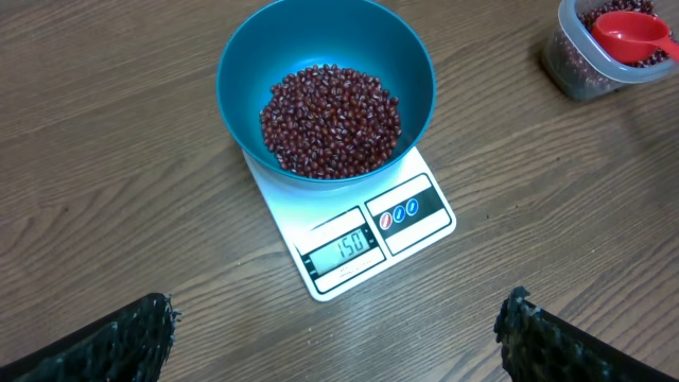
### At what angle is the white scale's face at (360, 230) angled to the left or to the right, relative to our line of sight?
9 degrees right

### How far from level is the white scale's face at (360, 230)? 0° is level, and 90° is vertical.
7 degrees

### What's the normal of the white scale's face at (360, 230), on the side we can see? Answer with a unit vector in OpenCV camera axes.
x=0.09, y=-0.19, z=-0.98

